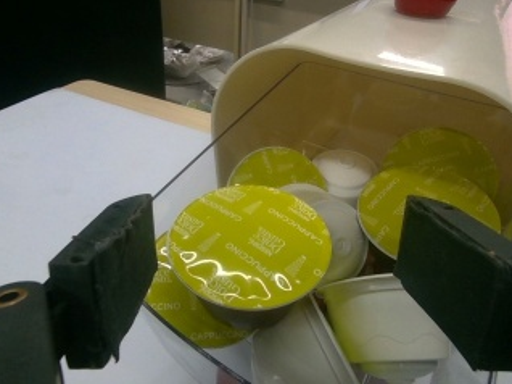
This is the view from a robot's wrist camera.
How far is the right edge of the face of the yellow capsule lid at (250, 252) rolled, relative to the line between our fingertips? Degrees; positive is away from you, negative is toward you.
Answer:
-1
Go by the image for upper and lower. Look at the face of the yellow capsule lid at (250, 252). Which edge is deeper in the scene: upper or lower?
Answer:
The upper edge.
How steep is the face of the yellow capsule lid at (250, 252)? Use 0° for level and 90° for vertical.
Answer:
6 deg.
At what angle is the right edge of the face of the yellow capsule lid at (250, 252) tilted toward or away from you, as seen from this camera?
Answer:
1 deg away from me.
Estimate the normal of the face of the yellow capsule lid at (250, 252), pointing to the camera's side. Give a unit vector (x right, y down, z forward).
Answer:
(0.02, -0.70, -0.71)
